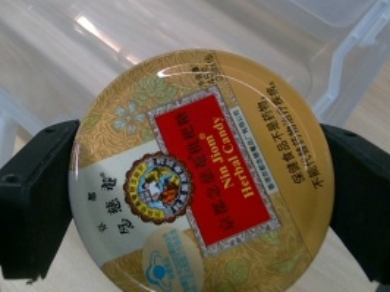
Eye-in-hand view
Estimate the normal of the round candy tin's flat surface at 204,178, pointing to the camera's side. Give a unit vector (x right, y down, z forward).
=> x=0.07, y=-0.14, z=-0.99
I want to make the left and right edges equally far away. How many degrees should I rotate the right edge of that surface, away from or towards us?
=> Turn it 6 deg towards us
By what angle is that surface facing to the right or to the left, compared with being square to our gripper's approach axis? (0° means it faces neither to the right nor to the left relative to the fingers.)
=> 2 deg left
